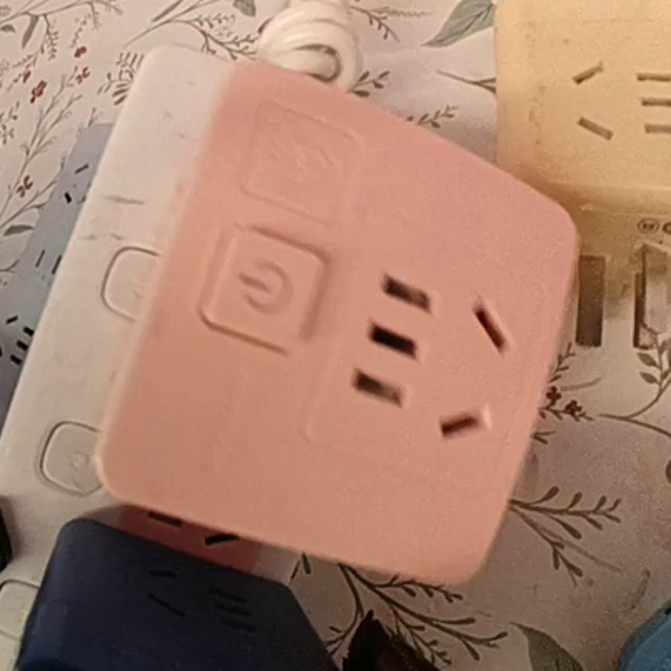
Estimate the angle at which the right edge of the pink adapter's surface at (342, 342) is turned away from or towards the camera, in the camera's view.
20° away
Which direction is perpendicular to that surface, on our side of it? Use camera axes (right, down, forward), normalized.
x=0.33, y=-0.01, z=-0.94
